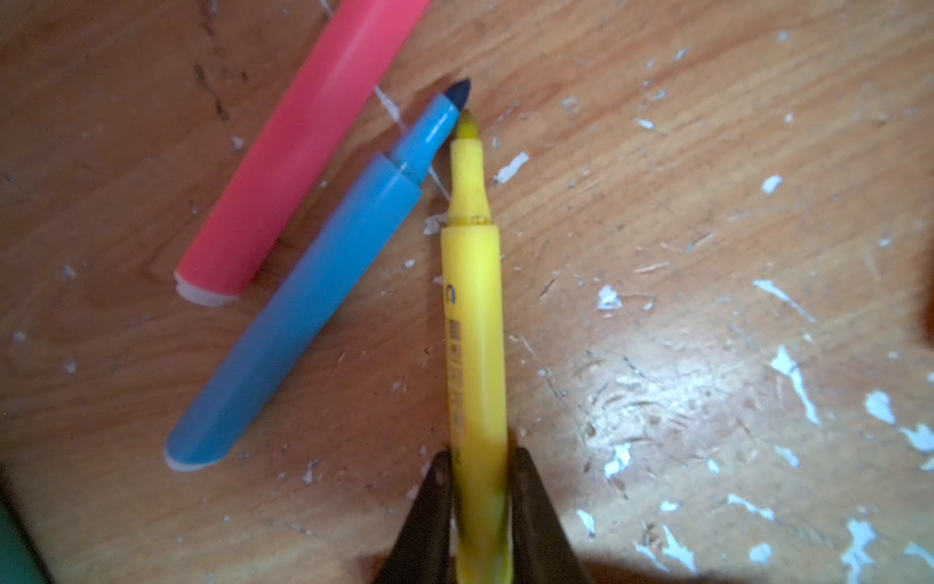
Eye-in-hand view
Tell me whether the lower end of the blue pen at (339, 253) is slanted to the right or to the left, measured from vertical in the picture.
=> Left.
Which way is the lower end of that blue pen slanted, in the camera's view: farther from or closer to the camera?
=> Farther.
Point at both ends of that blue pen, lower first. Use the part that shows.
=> (175, 470) and (470, 81)
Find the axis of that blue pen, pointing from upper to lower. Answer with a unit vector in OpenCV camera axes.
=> (-0.65, 0.75, 0.13)
